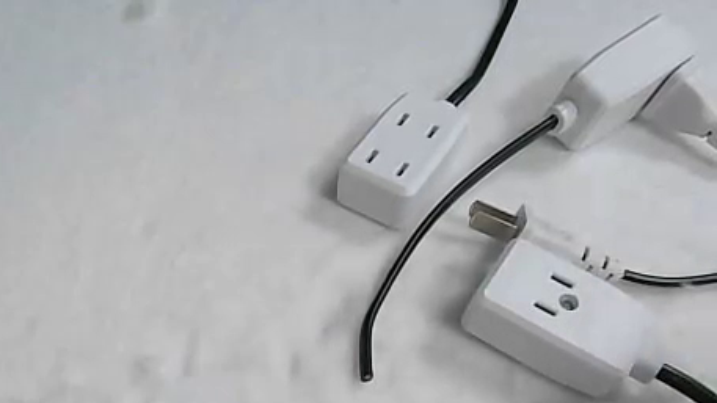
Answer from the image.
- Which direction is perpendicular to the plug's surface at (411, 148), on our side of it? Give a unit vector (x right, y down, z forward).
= (0.11, -0.67, -0.73)
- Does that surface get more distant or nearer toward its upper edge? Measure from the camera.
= more distant
